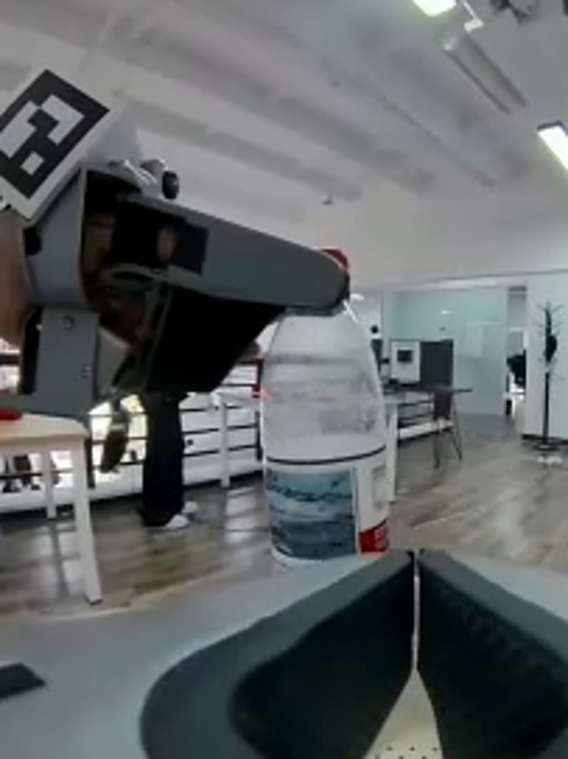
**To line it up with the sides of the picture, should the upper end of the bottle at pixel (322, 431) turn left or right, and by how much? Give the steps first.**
Ends: upper (322, 303); lower (327, 563)
Result: turn it 1° right

